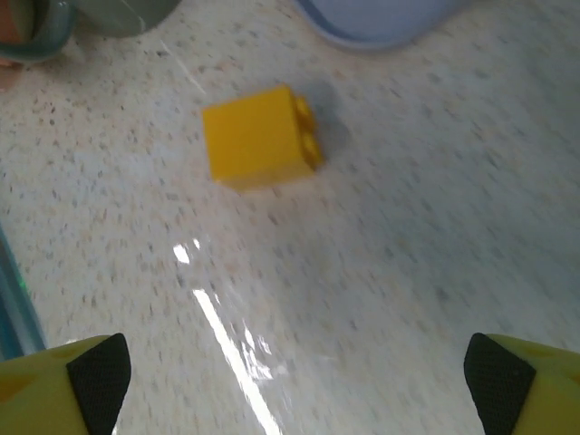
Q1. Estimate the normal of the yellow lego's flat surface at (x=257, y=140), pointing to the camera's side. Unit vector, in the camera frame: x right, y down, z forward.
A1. x=-0.23, y=-0.06, z=-0.97

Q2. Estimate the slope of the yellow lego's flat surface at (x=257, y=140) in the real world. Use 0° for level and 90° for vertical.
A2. 1°.

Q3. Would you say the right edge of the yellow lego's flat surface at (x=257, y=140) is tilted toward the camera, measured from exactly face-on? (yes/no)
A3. Yes.

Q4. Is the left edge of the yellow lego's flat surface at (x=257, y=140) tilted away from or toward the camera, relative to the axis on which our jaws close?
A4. Away from the camera.

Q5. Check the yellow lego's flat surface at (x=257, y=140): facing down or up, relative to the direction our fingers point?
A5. Up.

